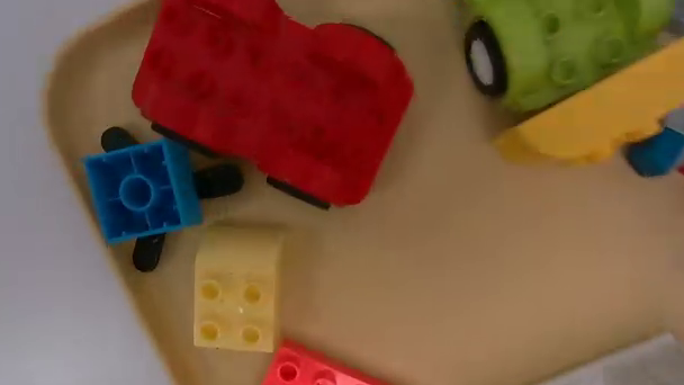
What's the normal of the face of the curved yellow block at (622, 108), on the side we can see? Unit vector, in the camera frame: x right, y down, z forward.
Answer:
[-0.03, 0.01, -1.00]
